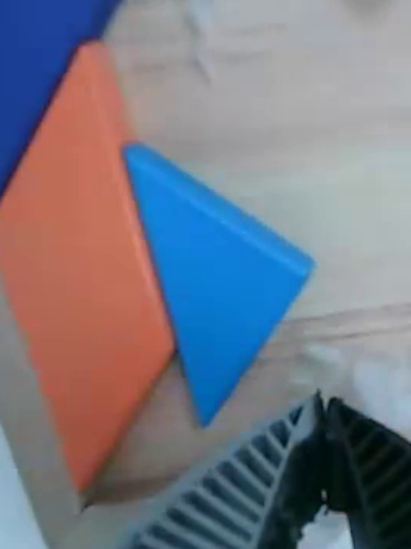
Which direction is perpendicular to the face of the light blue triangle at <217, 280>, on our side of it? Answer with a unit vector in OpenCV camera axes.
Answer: x=-0.18, y=0.36, z=-0.92
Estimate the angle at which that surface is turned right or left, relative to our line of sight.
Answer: 10° left
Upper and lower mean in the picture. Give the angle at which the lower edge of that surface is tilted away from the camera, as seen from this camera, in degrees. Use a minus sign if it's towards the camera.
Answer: 22
